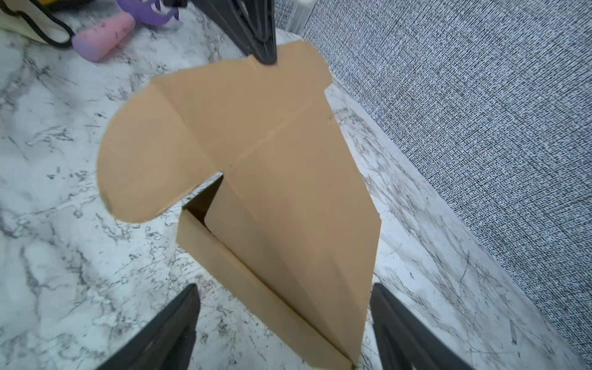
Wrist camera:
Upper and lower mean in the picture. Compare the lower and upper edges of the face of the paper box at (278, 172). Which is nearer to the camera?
lower
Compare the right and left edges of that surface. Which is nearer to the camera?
left
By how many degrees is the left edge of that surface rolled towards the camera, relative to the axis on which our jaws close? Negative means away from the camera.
45
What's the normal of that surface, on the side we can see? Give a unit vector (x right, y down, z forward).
[0.74, -0.24, -0.62]
